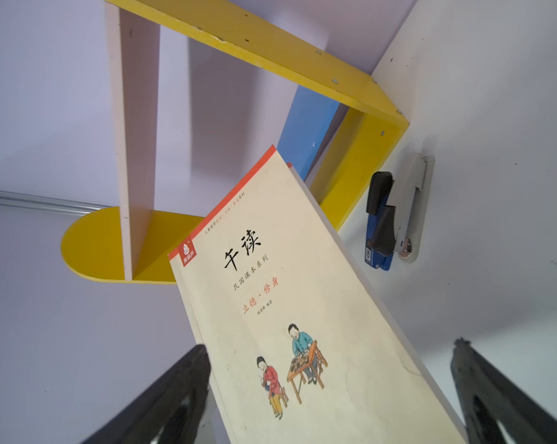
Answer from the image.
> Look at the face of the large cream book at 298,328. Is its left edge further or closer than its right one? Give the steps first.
Normal (right, down, forward): x=-0.63, y=-0.19, z=-0.75
Result: Further.
